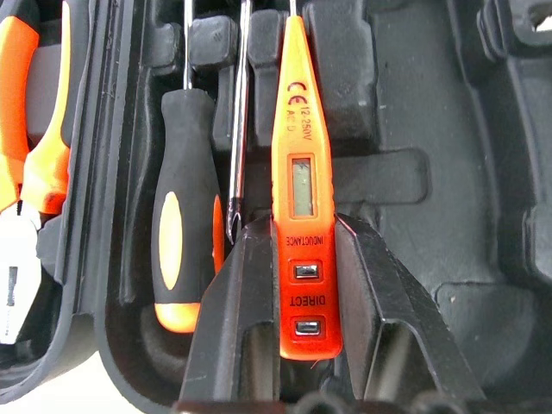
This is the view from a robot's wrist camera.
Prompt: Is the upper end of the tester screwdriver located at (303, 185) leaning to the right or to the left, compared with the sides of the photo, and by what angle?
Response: 3° left.

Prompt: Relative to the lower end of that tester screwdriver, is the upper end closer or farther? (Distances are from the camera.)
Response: Farther.

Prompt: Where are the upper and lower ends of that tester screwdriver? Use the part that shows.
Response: (291, 0) and (313, 360)

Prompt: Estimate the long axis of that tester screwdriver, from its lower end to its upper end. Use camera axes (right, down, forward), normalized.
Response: x=-0.04, y=-0.97, z=0.24

